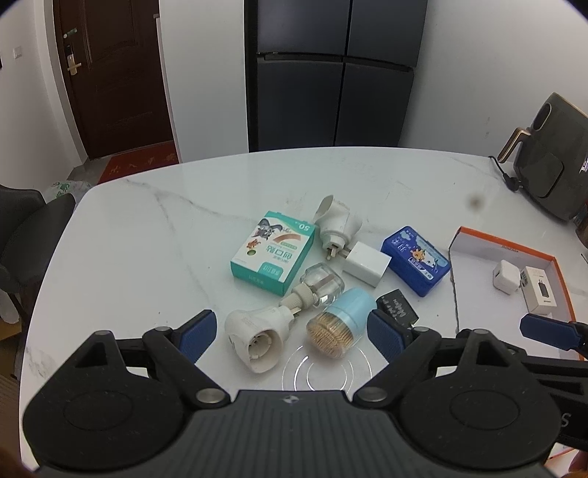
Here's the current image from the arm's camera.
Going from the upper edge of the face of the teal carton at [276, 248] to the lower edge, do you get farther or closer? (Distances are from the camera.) Closer
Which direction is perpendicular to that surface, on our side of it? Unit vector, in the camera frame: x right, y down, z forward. [0.05, -0.68, -0.74]
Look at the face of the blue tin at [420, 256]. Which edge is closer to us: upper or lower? The lower edge
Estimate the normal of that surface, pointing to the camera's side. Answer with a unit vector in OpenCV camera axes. [0.04, -0.67, -0.74]
